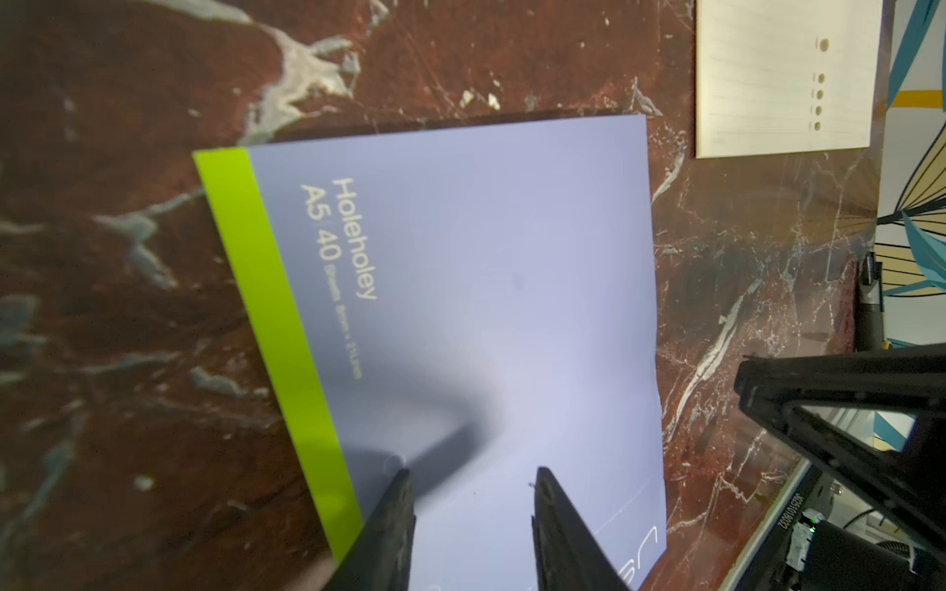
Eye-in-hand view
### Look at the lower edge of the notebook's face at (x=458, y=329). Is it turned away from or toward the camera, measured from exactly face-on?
Away

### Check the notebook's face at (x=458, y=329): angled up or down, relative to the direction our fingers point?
Up

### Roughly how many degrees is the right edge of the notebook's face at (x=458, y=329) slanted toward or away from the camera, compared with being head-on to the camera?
30 degrees away

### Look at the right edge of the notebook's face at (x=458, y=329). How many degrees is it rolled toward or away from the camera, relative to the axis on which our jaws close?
31 degrees away

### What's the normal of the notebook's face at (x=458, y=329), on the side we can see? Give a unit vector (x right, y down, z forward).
[0.53, 0.12, -0.84]

